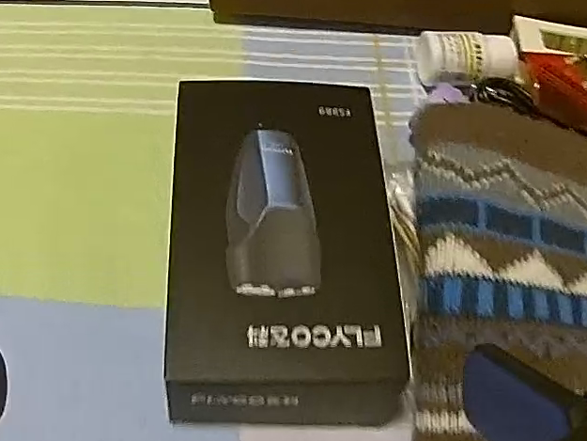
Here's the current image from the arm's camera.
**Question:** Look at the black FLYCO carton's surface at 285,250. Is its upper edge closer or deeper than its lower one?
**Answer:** Deeper

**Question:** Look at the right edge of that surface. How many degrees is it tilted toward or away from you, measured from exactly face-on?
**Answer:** Away by 8°

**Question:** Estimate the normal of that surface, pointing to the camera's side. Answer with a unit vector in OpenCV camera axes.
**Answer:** [0.12, -0.52, -0.85]

